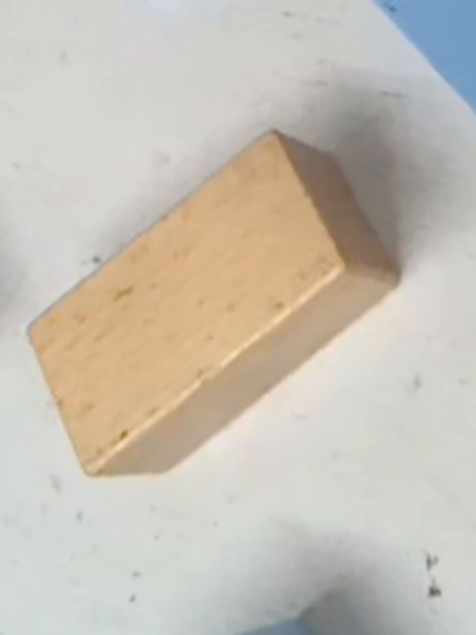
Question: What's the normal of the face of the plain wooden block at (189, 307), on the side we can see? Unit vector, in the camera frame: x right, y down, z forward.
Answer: [-0.41, -0.07, -0.91]

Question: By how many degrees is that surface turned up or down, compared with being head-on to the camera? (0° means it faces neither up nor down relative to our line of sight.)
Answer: 5 degrees up

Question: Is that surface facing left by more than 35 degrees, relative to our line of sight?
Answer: No

